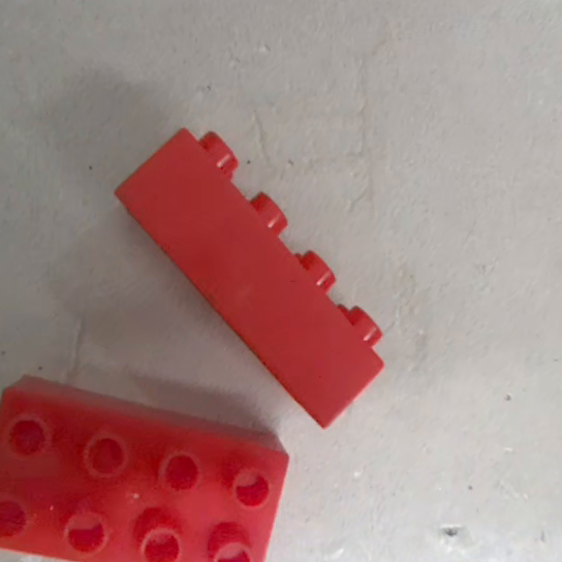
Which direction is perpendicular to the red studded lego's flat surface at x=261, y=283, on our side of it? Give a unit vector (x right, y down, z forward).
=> [0.14, 0.00, -0.99]
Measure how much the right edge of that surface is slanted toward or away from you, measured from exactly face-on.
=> away from me by 7°
